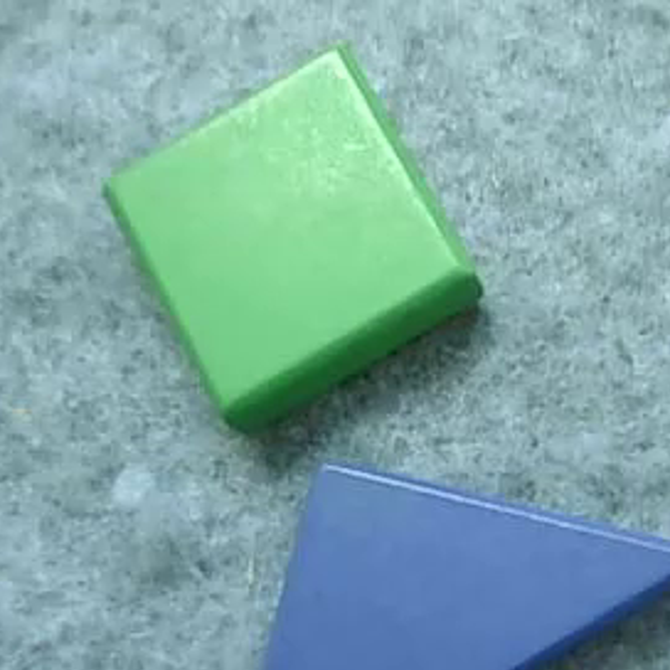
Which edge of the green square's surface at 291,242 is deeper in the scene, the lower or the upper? the upper edge
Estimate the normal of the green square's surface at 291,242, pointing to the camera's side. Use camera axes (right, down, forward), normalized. [-0.28, -0.33, -0.90]
